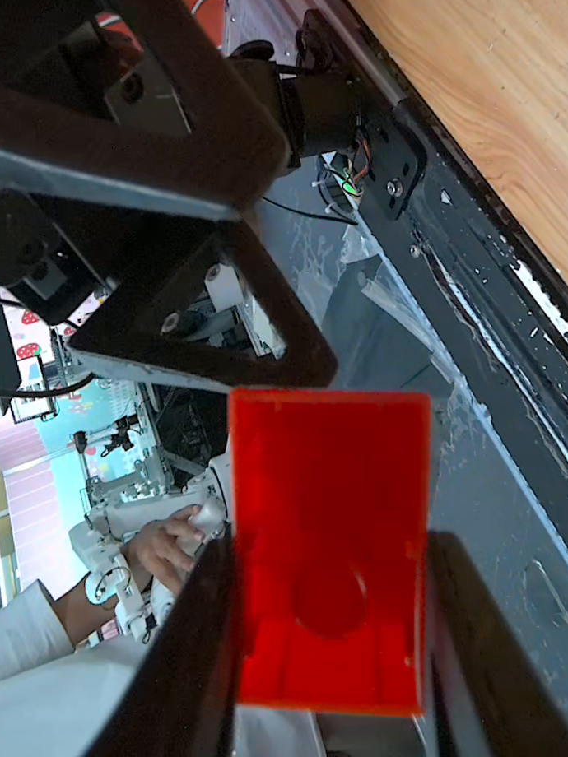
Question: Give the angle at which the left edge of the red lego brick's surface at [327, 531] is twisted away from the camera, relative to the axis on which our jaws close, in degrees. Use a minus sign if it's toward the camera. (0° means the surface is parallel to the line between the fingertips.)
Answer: 0

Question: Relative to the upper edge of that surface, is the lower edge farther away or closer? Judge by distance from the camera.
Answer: Farther away

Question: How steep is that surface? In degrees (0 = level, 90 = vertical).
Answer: 62 deg

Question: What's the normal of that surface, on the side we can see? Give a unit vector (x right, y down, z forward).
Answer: x=-0.10, y=0.25, z=-0.96

